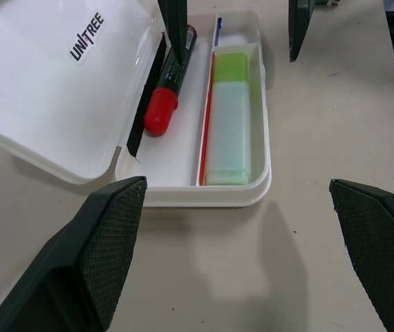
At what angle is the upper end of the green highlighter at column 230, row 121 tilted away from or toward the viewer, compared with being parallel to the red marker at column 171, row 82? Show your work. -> Ends: upper column 232, row 53; lower column 227, row 186
Axis, lower to upper (right, down, forward): [0.10, -0.82, 0.56]
Other ends: upper column 195, row 28; lower column 149, row 134
Other axis, lower to upper: [0.20, -0.79, 0.58]
Result: 2° toward the viewer.
